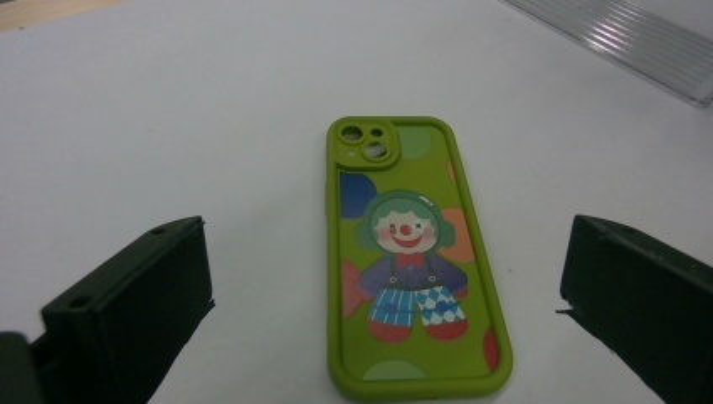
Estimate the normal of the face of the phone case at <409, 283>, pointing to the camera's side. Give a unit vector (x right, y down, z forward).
(0.05, -0.57, -0.82)
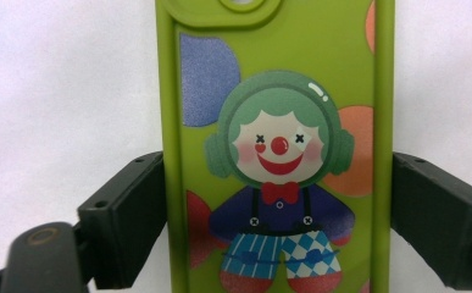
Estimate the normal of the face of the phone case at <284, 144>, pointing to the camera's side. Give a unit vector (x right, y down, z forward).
(-0.06, 0.09, -0.99)
